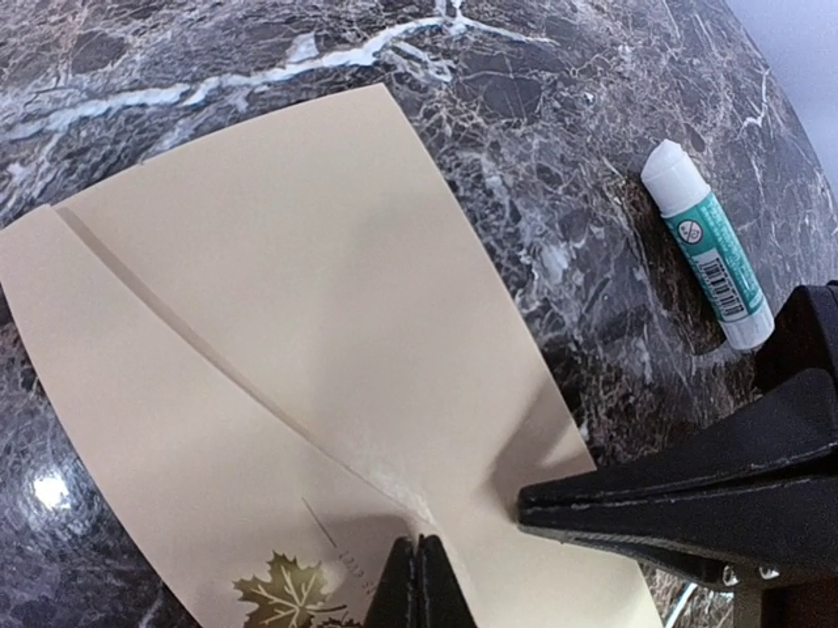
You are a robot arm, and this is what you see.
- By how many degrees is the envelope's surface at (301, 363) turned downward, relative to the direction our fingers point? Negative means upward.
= -34
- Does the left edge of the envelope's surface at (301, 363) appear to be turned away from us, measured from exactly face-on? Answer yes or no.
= no
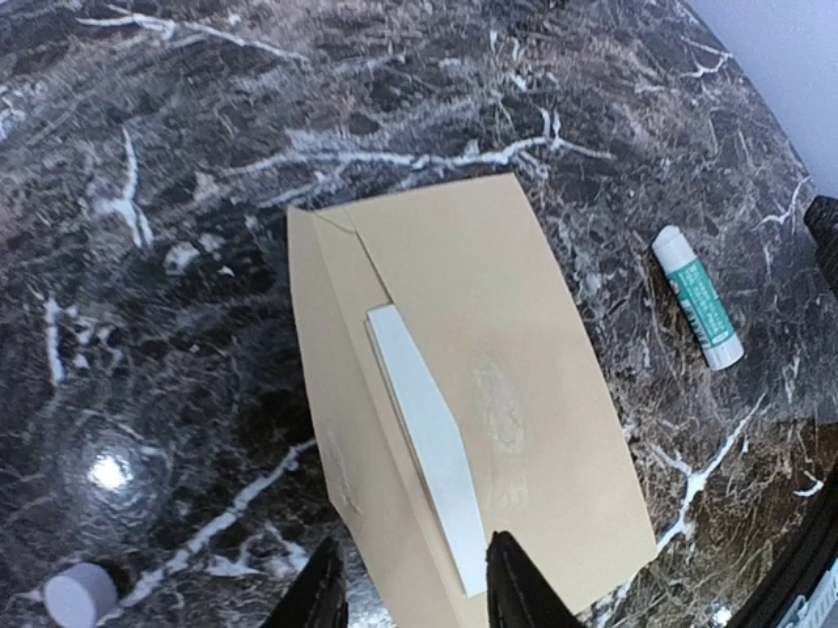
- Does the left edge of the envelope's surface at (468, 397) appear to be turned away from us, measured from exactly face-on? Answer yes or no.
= no
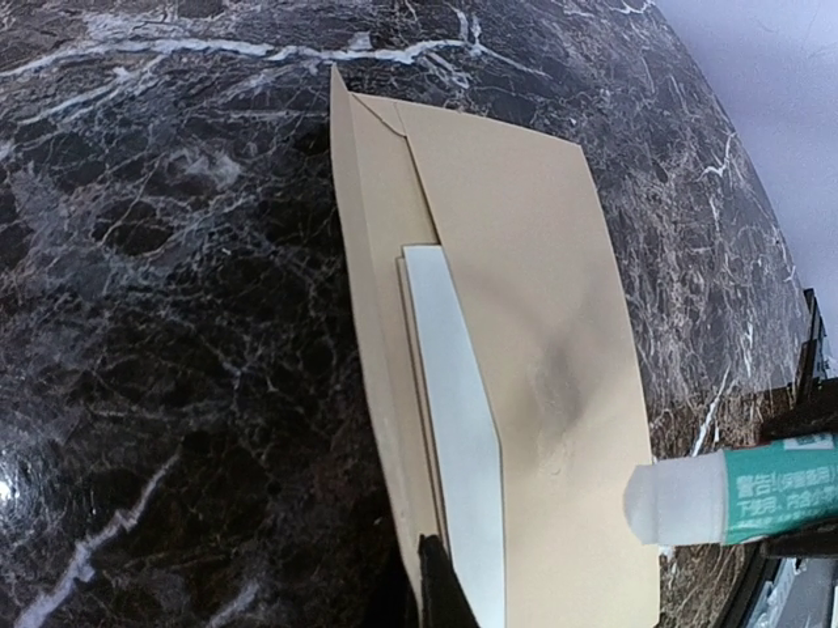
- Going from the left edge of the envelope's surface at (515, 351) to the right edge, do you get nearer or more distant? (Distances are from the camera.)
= more distant
